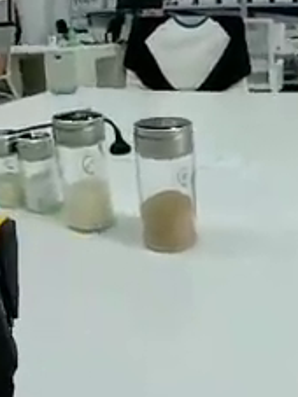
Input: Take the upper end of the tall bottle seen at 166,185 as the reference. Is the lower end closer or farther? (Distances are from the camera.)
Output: farther
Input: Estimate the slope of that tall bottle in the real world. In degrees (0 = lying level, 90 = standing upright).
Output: 88°
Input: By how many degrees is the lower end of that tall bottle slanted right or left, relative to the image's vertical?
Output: 3° right
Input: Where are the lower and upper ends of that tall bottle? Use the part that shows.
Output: 170,252 and 164,118
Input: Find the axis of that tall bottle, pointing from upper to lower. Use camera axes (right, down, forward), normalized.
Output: (0.05, 0.89, 0.46)
